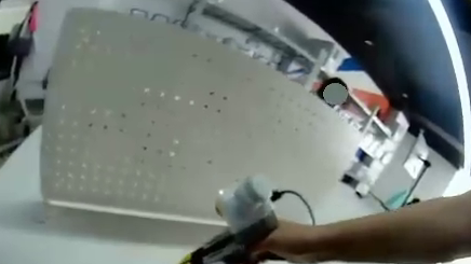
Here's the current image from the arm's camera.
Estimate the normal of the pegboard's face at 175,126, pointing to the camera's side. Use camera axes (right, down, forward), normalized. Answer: (0.37, 0.36, -0.85)
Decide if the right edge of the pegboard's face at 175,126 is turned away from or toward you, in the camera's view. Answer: away
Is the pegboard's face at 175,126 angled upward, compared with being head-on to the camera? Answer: no
